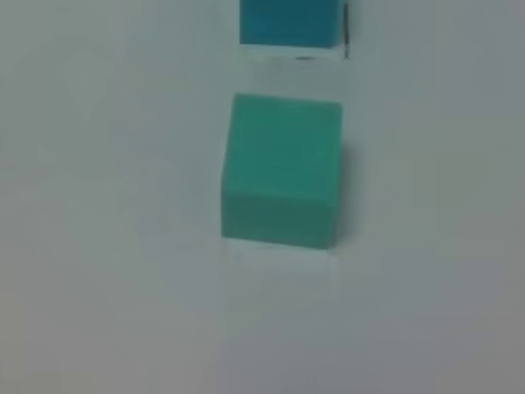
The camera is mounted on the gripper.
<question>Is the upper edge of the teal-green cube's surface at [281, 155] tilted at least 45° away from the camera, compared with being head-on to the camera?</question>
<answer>No.</answer>
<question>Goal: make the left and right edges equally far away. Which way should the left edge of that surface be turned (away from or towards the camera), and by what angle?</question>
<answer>Turn it away from the camera by 4°.</answer>
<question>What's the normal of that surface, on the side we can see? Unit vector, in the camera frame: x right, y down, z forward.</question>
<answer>(0.05, -0.40, -0.92)</answer>
